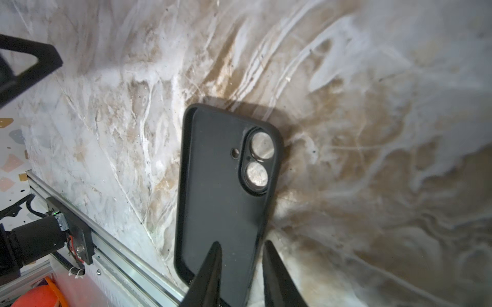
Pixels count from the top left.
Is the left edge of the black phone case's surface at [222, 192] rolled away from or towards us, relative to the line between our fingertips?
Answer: away from us
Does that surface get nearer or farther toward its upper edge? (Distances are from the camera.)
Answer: nearer
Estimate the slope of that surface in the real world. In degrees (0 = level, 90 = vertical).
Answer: 0°
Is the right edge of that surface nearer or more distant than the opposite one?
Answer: nearer
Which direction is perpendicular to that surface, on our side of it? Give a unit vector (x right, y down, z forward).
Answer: x=-0.48, y=0.19, z=-0.85
